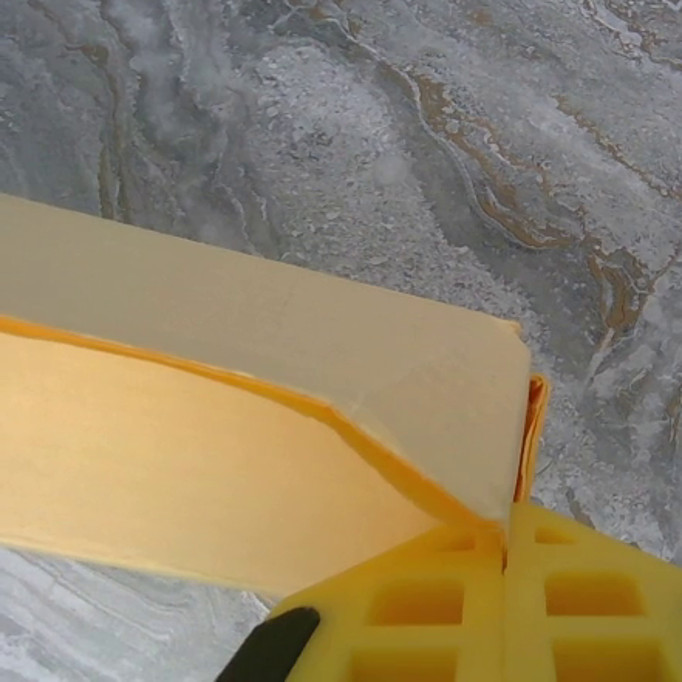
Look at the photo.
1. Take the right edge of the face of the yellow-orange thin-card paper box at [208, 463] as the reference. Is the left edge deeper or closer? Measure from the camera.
deeper
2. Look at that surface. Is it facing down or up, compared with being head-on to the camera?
down
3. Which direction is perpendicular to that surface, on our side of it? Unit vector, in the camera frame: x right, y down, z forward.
(-0.22, 0.12, -0.97)
